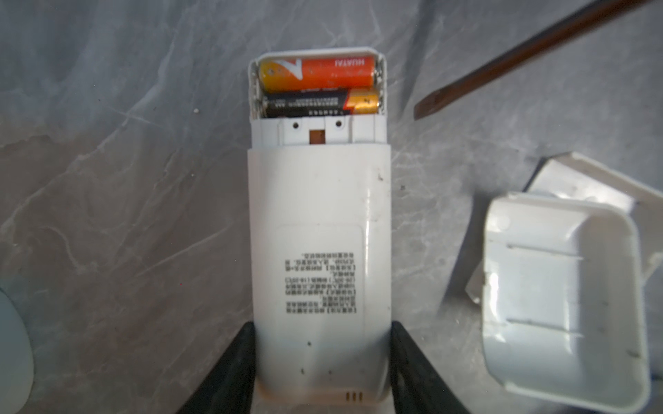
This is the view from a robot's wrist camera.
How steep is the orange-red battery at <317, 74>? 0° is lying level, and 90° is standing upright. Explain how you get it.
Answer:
Ends: right <375, 72>; left <259, 76>
Axis, left to right (right, down, forward): [1.00, -0.01, -0.01]
Up: [-0.19, 0.08, -0.98]
Result: 11°.
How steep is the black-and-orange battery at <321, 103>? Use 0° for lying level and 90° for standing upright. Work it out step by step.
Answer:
Ends: left <263, 106>; right <379, 101>
Axis, right to left (right, down, forward): [-1.00, 0.01, 0.04]
Up: [-0.19, 0.08, -0.98]
Result: 9°.
